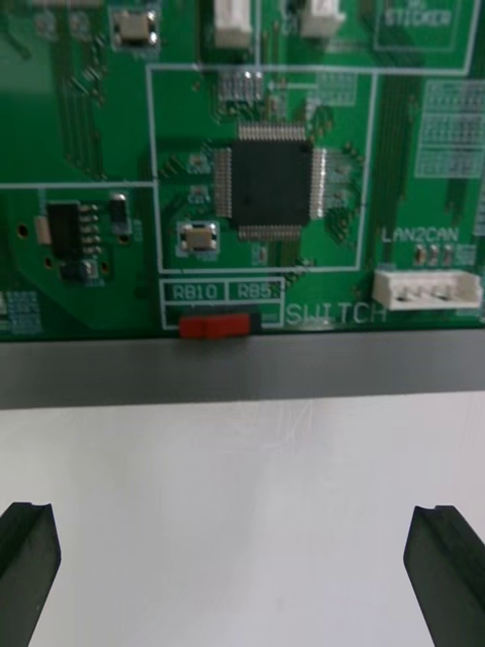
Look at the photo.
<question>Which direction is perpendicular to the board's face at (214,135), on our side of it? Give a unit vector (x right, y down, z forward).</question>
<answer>[0.08, 0.33, -0.94]</answer>
